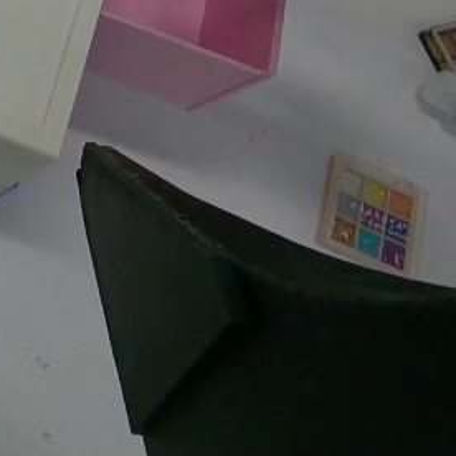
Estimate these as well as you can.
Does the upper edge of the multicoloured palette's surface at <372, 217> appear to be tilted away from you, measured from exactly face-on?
Yes.

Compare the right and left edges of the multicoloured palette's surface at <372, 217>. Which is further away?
Right.

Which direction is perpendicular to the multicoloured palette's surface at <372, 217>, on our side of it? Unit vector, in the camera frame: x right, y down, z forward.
[0.53, -0.13, -0.84]

